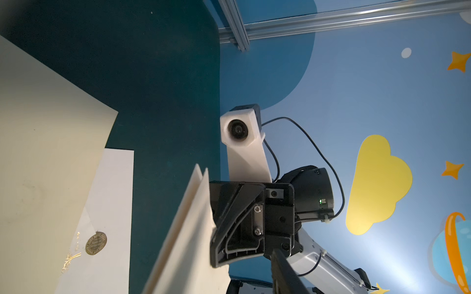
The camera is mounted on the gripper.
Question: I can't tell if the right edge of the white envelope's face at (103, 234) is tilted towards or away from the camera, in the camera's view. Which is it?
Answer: Away from the camera

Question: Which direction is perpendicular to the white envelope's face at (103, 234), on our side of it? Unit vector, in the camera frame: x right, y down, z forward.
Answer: (0.97, 0.05, -0.24)

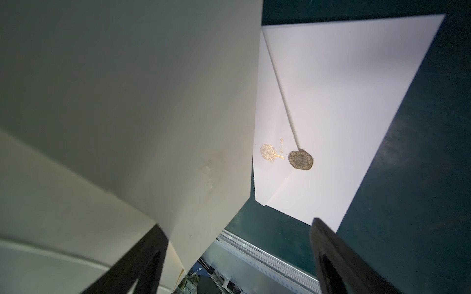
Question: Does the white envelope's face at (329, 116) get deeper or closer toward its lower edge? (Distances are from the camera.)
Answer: Deeper

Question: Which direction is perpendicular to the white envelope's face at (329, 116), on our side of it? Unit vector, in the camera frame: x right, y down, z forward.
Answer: (-0.51, 0.60, -0.62)

